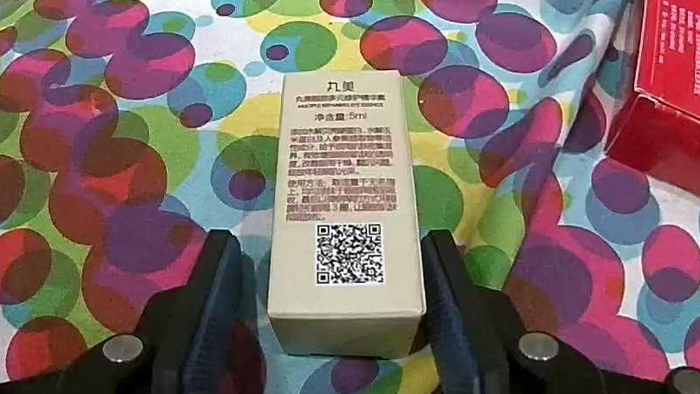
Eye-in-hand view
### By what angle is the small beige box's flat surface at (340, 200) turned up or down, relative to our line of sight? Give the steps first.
Normal (right, down, forward): (-0.01, -0.46, -0.89)
Result: 27 degrees up

